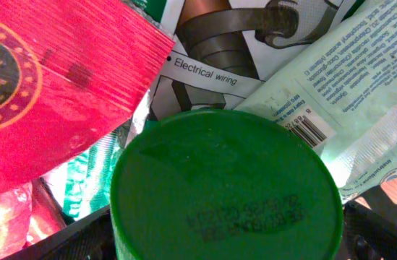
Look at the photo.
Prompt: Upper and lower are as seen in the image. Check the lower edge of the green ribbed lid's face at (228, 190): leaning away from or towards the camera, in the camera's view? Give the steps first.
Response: Normal (right, down, forward): (0.05, -0.60, -0.80)
Result: towards

